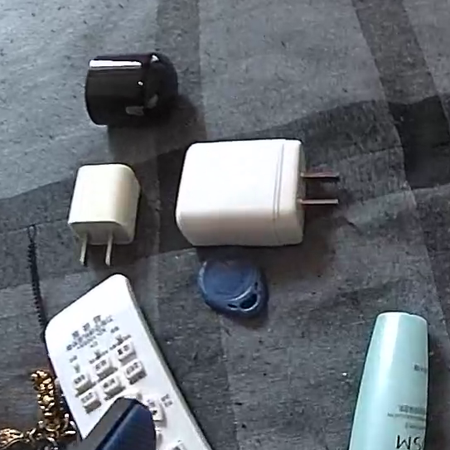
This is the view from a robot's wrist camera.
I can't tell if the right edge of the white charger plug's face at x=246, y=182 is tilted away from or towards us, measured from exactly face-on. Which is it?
towards
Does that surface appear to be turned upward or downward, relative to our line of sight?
up
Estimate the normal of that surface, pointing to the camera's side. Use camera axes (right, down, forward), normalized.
(-0.27, -0.41, -0.87)
